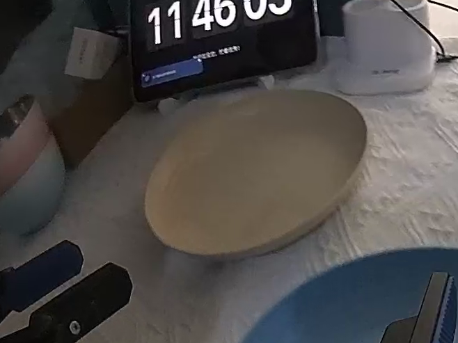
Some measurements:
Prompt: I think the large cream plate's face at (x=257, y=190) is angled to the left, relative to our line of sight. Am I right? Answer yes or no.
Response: Yes

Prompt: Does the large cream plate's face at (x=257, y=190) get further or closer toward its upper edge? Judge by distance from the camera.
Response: Further

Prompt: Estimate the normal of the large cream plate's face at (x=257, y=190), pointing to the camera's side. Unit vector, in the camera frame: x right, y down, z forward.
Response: [-0.37, -0.75, -0.54]

